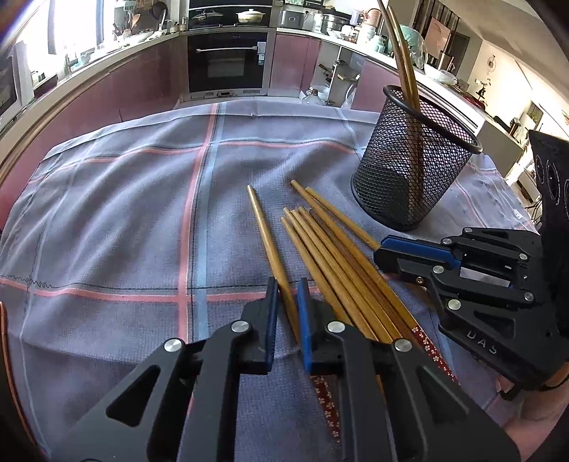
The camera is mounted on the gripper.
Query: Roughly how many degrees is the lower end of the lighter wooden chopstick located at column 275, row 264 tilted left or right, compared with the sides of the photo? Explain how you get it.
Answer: Ends: lower column 303, row 343; upper column 250, row 184
Result: right by 19 degrees
